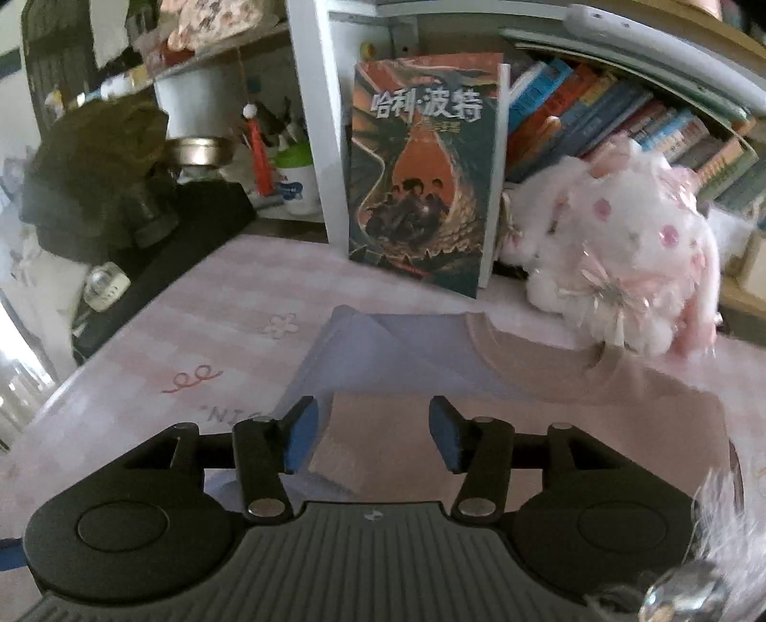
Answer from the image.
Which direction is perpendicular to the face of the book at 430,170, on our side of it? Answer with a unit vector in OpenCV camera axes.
[-0.62, 0.32, -0.72]

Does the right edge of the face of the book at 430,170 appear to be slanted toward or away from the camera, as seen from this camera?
toward

